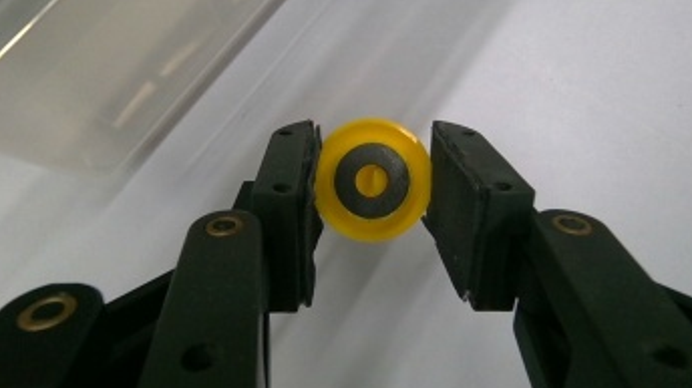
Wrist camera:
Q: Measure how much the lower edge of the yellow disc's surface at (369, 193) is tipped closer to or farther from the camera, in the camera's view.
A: 14 degrees farther from the camera
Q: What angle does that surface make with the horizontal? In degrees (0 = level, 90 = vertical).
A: 27 degrees
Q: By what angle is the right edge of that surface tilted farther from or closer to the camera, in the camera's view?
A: 9 degrees closer to the camera
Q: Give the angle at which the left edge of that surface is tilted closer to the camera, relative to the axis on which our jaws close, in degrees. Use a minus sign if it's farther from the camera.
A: -11
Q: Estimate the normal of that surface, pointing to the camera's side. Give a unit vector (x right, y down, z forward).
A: [-0.19, 0.25, -0.95]
